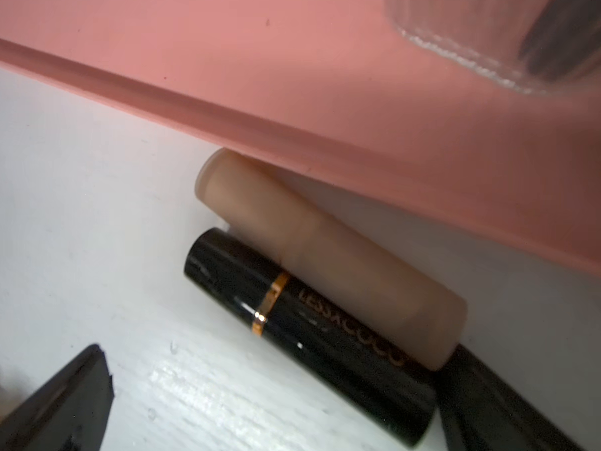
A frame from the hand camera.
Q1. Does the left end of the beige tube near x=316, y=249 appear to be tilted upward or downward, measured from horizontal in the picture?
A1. up

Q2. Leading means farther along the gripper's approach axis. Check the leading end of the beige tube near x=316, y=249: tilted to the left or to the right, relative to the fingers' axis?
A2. left

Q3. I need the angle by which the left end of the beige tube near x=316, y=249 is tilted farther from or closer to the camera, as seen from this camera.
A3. 5° farther

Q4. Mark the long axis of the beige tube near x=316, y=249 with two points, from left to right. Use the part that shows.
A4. x=201, y=169 and x=456, y=346

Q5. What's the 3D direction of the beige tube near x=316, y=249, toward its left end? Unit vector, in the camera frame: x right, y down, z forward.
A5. (-0.84, -0.52, 0.15)

